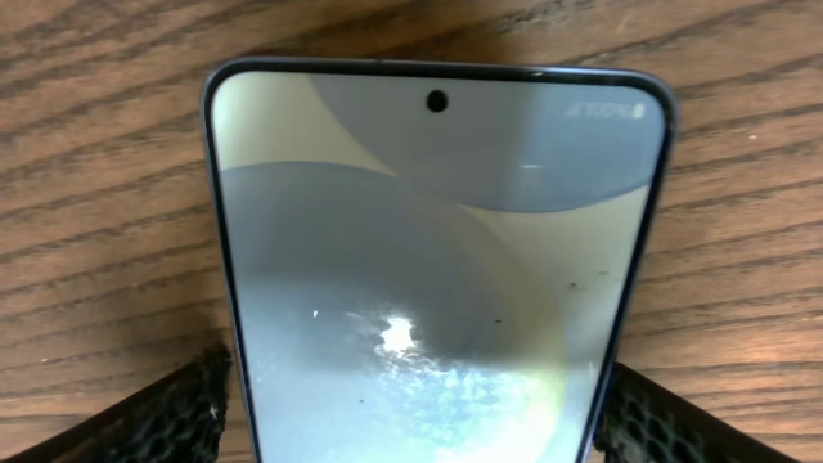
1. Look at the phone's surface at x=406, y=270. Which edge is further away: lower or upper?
lower
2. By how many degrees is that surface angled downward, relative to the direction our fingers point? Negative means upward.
-4
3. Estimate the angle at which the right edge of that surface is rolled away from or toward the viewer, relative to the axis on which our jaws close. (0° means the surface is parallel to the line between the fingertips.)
toward by 1°
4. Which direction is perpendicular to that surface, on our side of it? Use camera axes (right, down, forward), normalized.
[-0.02, 0.38, -0.92]
